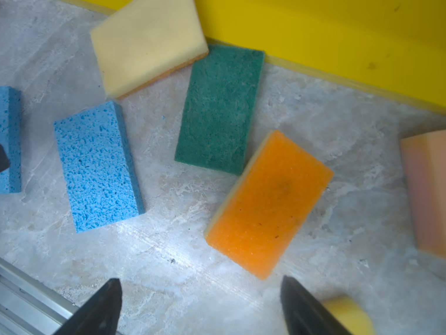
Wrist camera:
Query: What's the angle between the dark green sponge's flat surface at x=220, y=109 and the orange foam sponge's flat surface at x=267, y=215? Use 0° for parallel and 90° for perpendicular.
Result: 7 degrees
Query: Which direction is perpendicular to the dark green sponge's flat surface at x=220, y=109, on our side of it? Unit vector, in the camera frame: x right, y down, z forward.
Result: (-0.02, -0.06, -1.00)
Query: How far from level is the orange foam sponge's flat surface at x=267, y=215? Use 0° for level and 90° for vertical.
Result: 7 degrees
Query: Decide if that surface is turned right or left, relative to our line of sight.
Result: right
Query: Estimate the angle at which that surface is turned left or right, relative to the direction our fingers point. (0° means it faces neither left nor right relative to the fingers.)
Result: left by 2 degrees
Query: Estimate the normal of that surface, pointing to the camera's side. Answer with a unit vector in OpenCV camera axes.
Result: (0.09, -0.02, -1.00)
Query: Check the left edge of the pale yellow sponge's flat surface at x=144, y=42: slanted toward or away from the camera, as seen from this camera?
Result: away
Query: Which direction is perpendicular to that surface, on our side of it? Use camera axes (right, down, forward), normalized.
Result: (-0.17, 0.04, -0.99)
